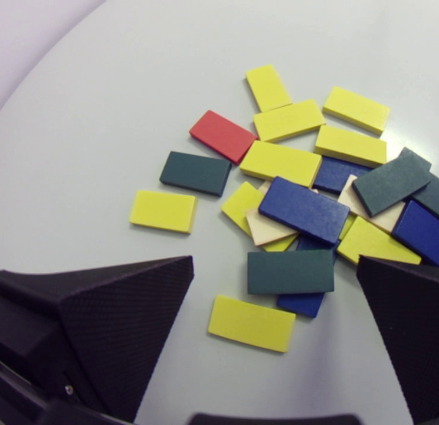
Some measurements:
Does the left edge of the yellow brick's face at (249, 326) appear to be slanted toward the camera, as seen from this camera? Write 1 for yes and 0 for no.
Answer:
0
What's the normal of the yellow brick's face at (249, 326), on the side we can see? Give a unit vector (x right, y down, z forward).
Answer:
(-0.26, -0.25, -0.93)
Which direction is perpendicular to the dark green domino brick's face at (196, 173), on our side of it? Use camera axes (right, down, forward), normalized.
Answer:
(-0.26, -0.27, -0.93)
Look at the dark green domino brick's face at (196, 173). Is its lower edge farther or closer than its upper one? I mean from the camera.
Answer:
closer
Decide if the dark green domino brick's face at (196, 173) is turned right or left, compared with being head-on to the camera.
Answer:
left
